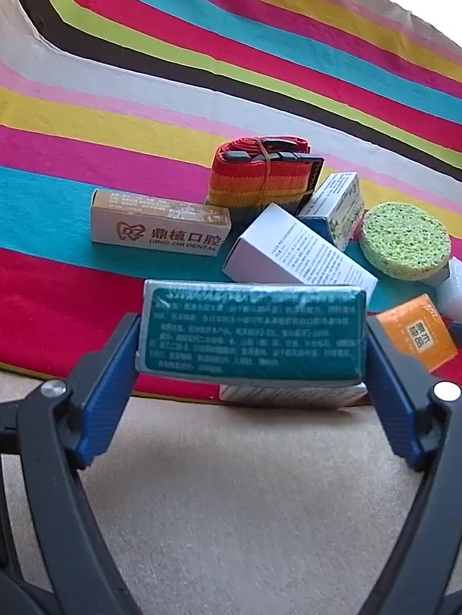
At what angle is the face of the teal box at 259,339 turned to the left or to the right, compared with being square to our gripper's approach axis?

left by 9°

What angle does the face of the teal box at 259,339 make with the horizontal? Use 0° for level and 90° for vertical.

31°

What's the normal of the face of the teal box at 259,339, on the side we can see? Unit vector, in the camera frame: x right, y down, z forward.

x=-0.16, y=-0.19, z=-0.97

